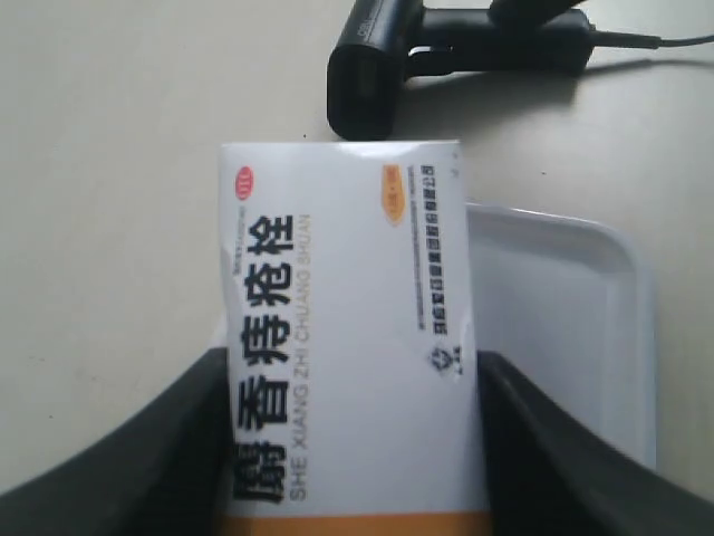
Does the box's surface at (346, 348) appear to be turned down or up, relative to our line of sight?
Up

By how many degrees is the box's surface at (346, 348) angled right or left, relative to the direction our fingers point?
Right by 3 degrees

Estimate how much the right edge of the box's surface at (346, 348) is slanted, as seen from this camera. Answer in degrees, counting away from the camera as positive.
1

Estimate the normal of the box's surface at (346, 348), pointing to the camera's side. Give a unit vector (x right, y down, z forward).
(0.04, -0.33, -0.94)

